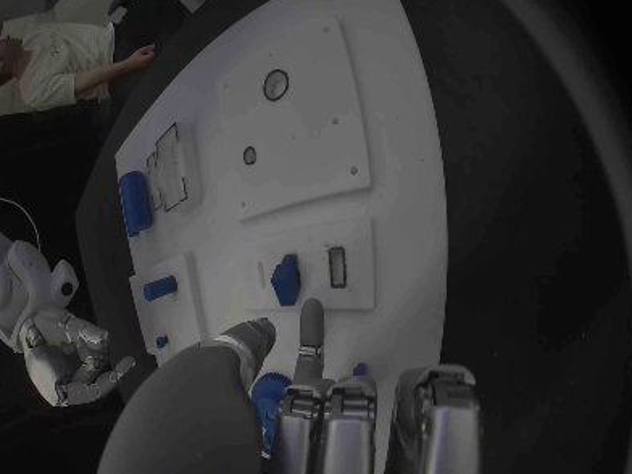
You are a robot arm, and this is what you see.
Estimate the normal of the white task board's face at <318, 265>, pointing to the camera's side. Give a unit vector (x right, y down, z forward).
(-0.27, -0.01, -0.96)

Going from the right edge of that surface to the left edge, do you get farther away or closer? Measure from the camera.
Farther away.

